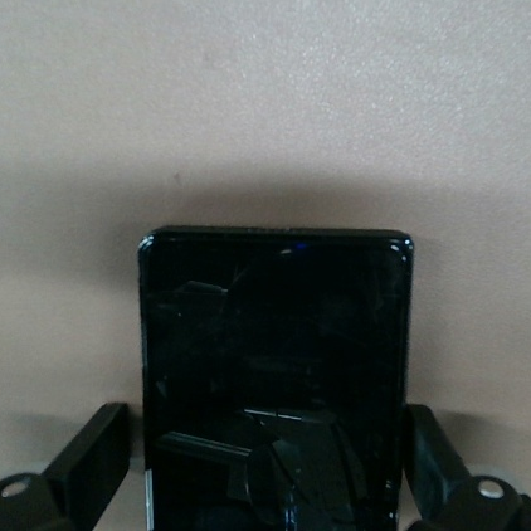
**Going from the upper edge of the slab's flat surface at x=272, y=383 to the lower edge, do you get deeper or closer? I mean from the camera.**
Deeper.

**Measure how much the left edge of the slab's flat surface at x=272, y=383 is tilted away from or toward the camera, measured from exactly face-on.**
6° away.

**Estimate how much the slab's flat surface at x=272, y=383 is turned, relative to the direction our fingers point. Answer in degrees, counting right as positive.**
-2

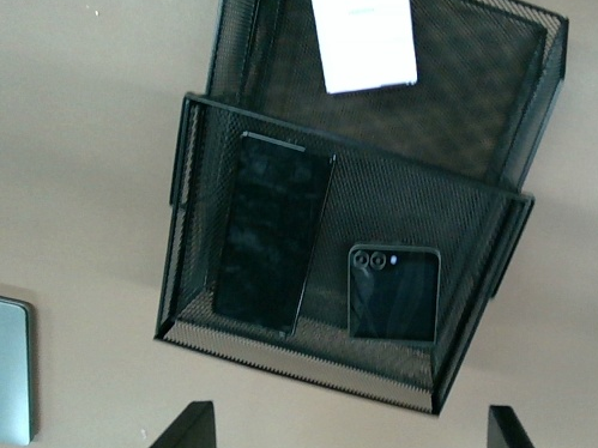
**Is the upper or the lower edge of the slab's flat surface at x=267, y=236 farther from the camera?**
Lower.

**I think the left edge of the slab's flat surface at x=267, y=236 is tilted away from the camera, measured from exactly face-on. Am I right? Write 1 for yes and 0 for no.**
1

